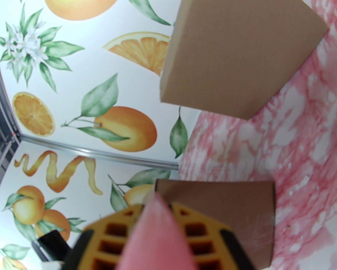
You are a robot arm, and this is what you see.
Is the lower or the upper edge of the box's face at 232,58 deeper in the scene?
Lower.
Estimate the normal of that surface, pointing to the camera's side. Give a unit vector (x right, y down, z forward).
[-0.07, 0.90, -0.43]
